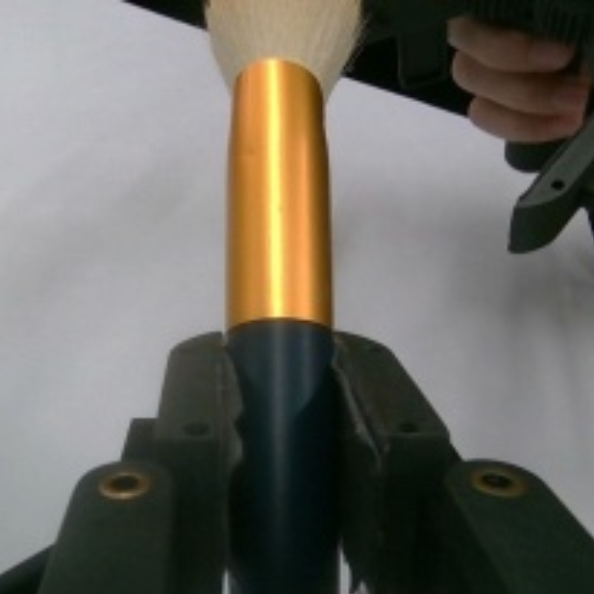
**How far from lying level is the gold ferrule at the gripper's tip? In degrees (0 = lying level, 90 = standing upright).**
34°

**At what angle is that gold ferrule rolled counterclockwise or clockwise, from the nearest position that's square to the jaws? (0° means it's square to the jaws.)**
1° clockwise

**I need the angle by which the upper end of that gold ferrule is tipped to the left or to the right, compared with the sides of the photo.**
0°

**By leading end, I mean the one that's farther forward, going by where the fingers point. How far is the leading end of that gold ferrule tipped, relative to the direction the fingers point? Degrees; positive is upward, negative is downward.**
60

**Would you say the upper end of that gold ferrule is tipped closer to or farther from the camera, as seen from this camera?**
farther from the camera

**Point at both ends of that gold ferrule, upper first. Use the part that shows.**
column 277, row 60 and column 278, row 326

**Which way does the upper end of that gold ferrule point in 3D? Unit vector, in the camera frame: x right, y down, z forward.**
x=-0.01, y=-0.96, z=0.29

